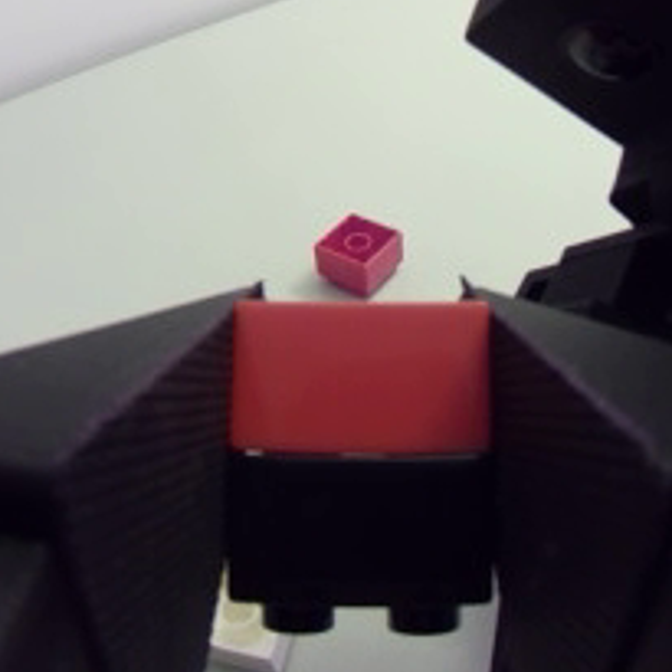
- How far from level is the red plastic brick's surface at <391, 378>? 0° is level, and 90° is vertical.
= 47°.
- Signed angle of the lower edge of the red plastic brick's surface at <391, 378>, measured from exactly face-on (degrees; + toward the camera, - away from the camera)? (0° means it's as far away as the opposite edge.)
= -6
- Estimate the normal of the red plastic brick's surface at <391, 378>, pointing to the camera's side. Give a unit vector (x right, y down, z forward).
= (-0.05, 0.06, -1.00)
